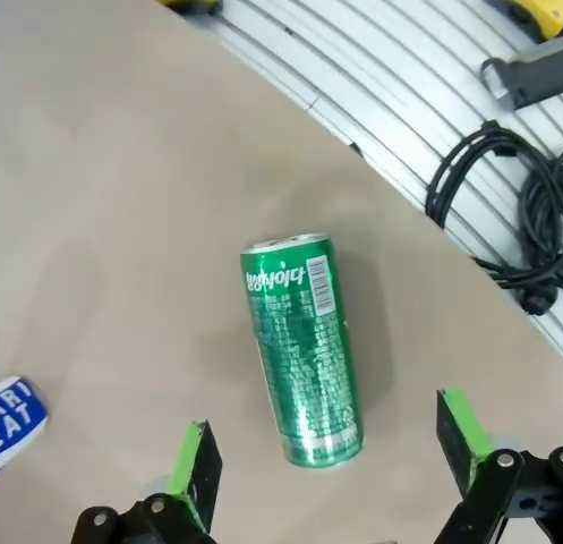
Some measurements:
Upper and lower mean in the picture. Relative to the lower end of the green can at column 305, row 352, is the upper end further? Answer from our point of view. no
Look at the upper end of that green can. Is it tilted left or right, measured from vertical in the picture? left
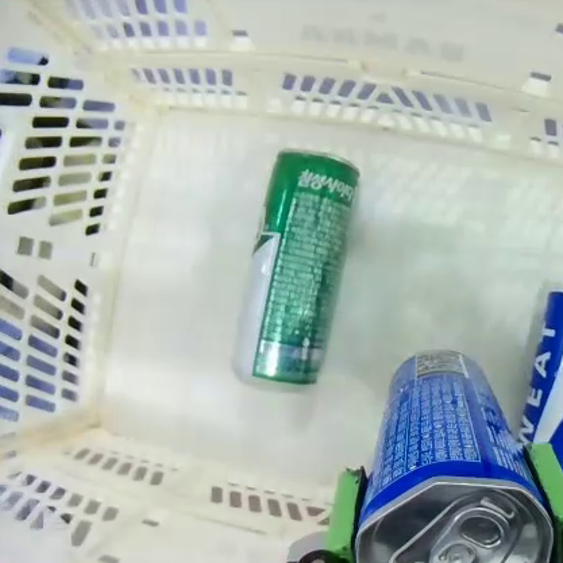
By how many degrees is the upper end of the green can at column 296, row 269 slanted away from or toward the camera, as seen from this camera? 3 degrees away
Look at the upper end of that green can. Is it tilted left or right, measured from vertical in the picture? right
